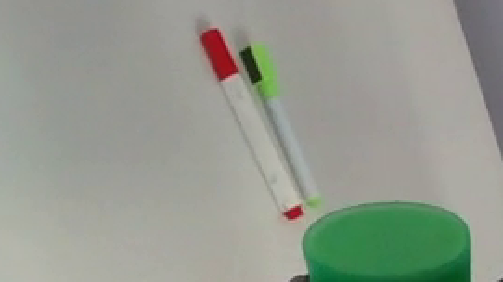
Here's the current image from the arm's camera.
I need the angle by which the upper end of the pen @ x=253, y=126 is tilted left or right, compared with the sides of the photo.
25° left
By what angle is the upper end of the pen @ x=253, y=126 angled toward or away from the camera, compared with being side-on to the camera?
6° away
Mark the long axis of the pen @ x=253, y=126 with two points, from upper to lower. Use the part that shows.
x=207, y=30 and x=296, y=218
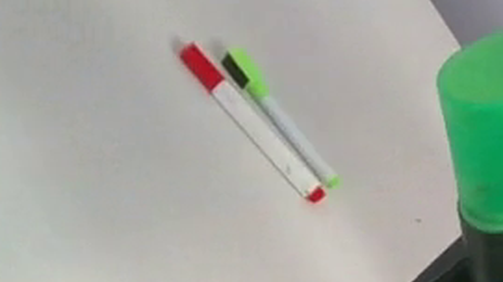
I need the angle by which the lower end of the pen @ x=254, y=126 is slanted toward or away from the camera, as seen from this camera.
10° toward
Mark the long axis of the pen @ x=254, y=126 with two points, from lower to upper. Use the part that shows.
x=321, y=200 and x=182, y=47
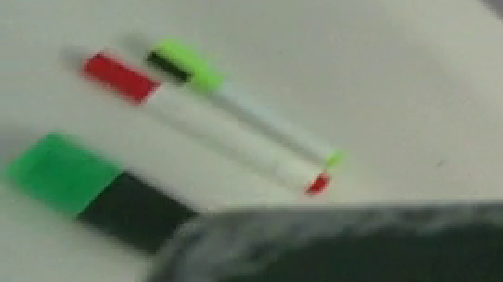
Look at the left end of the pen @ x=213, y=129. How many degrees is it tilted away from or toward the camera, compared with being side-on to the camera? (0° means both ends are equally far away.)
1° toward
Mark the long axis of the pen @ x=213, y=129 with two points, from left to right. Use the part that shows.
x=89, y=61 and x=323, y=190
